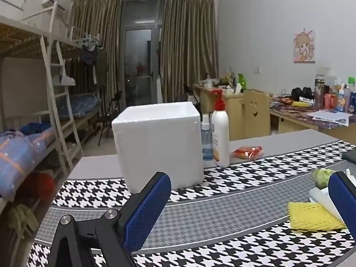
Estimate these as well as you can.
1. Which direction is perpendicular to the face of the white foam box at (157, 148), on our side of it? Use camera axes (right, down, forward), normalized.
[0.06, 0.34, -0.94]
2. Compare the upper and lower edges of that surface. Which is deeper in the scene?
lower
